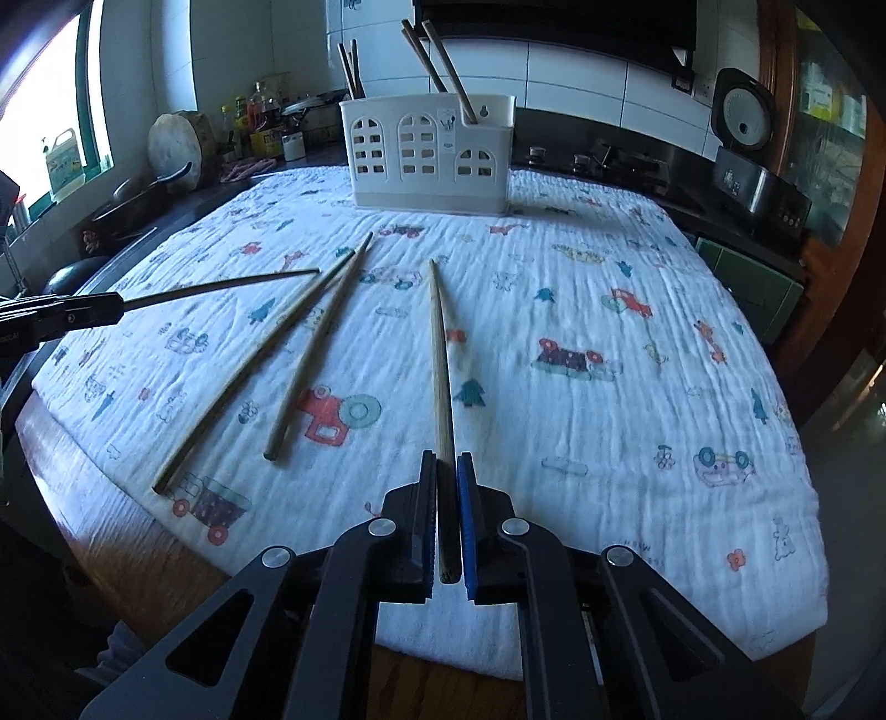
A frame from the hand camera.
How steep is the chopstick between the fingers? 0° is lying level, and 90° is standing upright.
9 deg
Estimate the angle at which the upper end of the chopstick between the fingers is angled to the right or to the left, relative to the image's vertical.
3 deg left
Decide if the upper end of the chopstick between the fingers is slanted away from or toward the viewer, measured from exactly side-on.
away
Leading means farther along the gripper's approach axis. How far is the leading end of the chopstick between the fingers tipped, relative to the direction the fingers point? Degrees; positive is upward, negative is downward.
24
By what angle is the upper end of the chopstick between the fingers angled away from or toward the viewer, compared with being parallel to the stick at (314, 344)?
10 deg away
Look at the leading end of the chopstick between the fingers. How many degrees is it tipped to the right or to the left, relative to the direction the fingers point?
2 deg left
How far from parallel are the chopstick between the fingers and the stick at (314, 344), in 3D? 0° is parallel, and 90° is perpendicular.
12 deg
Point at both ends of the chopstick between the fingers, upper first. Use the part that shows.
(434, 260) and (453, 583)
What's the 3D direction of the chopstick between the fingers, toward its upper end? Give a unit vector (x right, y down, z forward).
[-0.04, -0.58, 0.81]
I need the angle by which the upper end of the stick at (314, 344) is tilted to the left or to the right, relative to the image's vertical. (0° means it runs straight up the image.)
25 deg right
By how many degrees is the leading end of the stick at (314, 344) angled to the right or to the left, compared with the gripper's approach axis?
5 deg right
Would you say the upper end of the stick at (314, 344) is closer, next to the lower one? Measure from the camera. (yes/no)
no
